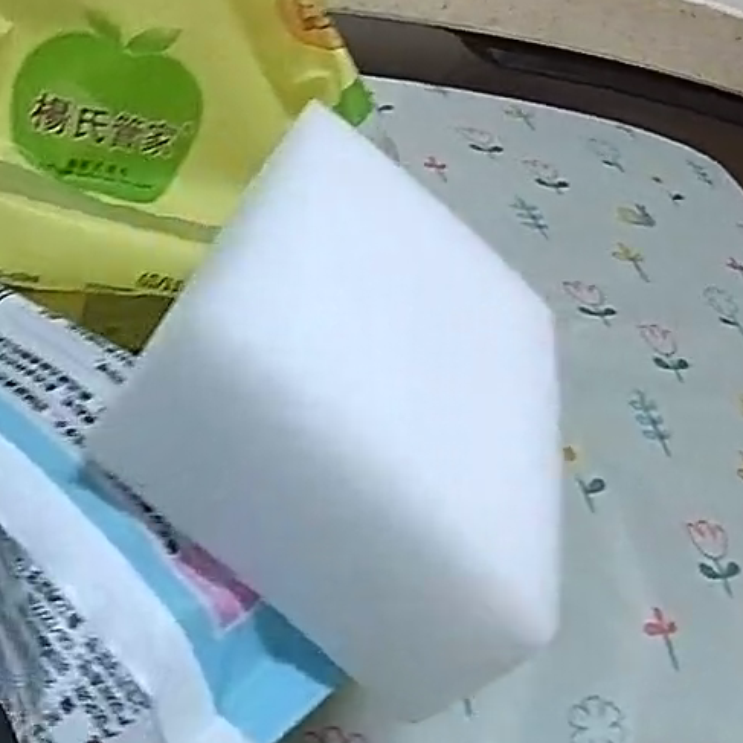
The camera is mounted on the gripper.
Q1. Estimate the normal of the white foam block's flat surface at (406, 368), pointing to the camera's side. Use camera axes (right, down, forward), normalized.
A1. (0.66, -0.56, -0.51)

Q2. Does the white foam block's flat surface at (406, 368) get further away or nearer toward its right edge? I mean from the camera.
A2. Further away

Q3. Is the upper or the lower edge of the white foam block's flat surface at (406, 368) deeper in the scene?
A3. The upper edge

